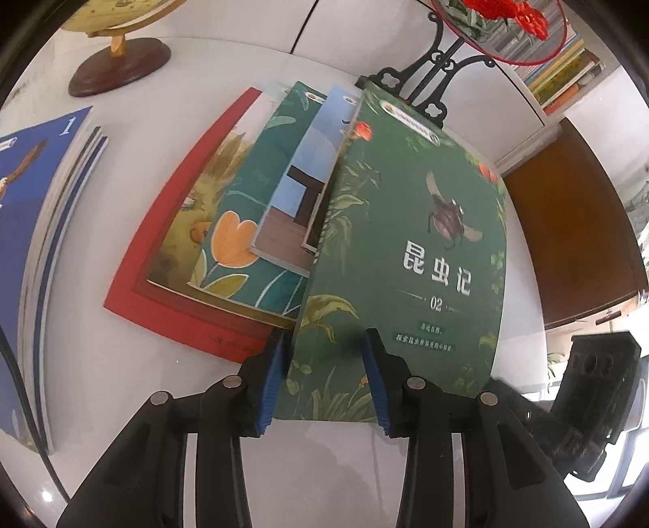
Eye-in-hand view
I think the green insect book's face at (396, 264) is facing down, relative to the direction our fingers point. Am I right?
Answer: no
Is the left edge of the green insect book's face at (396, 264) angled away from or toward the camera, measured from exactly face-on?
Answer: toward
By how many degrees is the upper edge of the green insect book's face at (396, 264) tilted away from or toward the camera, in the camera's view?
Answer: 8 degrees away
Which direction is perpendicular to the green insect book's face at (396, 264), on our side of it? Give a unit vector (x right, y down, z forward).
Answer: (0.34, -0.12, -0.93)
